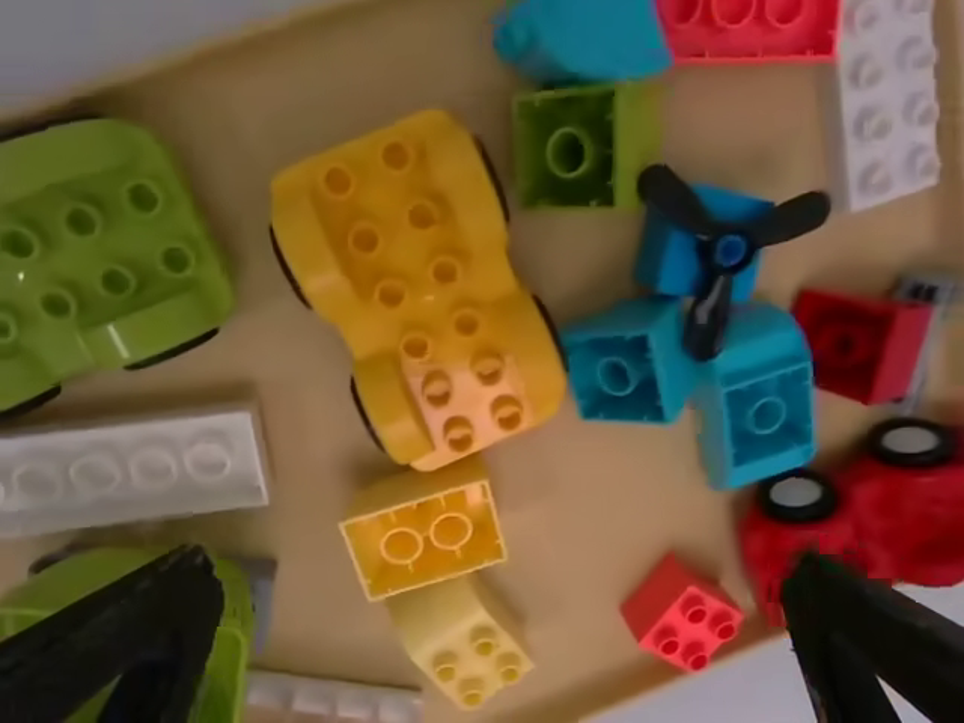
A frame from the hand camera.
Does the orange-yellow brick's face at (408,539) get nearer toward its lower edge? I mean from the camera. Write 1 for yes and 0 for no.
0

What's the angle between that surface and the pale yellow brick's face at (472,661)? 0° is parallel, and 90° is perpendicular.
3°.

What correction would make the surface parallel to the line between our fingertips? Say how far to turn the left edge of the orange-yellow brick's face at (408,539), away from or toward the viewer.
Turn it away from the viewer by 10°.

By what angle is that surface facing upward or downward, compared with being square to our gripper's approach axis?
Up by 10°.

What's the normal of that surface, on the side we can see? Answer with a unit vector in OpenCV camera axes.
(0.15, 0.27, -0.95)

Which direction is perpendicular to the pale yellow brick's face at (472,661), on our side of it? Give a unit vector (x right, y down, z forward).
(0.20, 0.28, -0.94)

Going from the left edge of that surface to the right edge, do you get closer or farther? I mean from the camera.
Farther.

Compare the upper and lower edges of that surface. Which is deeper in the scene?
Lower.

